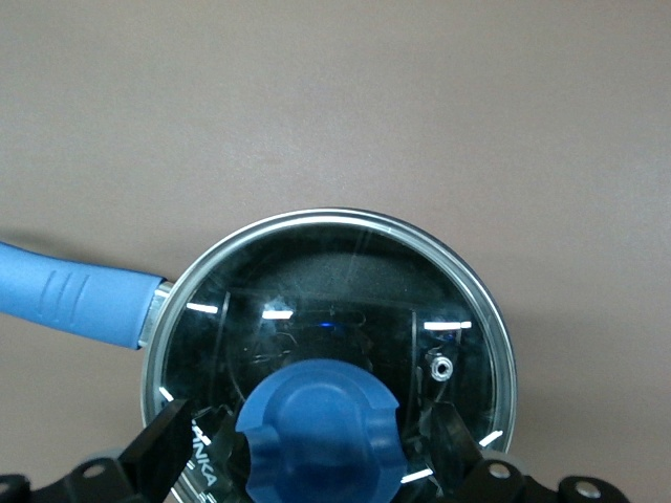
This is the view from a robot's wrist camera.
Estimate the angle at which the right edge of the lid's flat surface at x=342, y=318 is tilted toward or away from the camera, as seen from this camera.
1° toward the camera
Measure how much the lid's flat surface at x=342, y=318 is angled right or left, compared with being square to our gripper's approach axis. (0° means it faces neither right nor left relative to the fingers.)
1° left
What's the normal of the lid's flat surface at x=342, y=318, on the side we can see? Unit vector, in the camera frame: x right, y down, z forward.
(-0.04, -0.05, -1.00)
